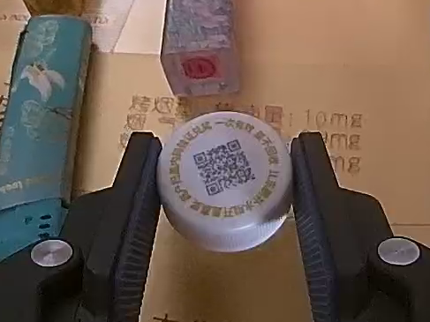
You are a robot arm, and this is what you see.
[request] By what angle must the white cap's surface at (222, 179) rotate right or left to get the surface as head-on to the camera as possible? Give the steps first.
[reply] Normal (right, down, forward): x=-0.10, y=-0.40, z=-0.91
Result: Turn it 5° right
